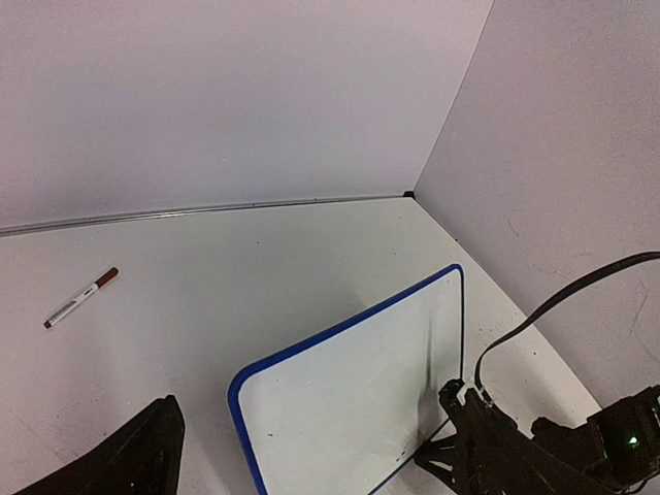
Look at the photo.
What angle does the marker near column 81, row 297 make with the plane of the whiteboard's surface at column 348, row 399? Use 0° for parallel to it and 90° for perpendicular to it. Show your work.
Ends: left column 45, row 326; right column 117, row 269
Axis, right to left (right, down, forward): (-0.41, 0.51, -0.76)
Other normal: (0.67, 0.12, -0.73)
Result: 20 degrees

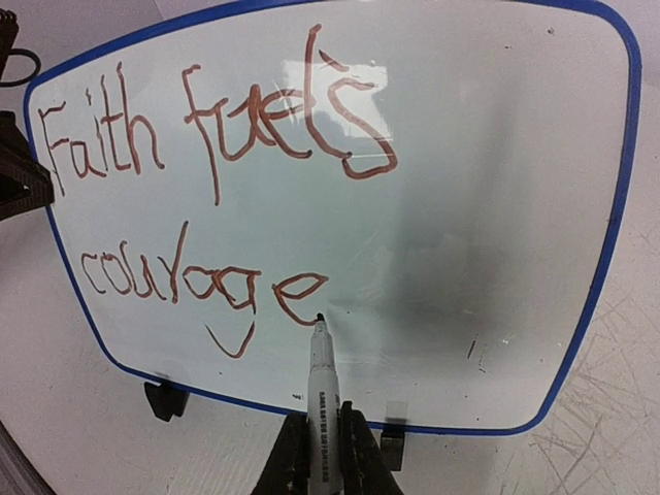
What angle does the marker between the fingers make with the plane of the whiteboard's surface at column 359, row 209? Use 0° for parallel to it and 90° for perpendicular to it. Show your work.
Ends: upper column 322, row 313; lower column 324, row 494
Axis, lower to upper (right, down, forward): (-0.03, -0.36, 0.93)
Other normal: (-0.22, 0.44, -0.87)
Result: 74 degrees

